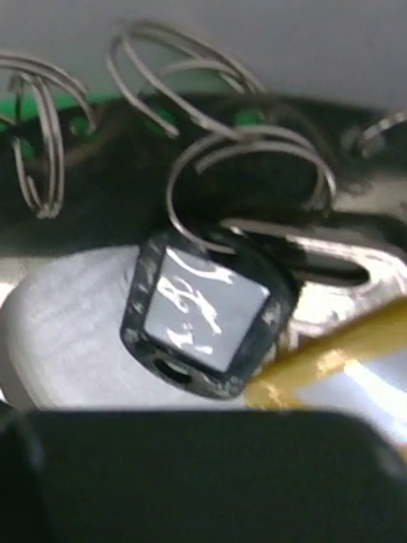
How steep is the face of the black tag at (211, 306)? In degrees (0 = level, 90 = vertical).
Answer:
3 degrees.
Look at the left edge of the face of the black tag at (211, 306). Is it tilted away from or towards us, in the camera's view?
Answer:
Away from us.
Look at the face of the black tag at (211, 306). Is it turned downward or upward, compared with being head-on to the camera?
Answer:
Downward.
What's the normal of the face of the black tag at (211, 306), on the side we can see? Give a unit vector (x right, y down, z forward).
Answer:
x=-0.30, y=0.59, z=-0.75
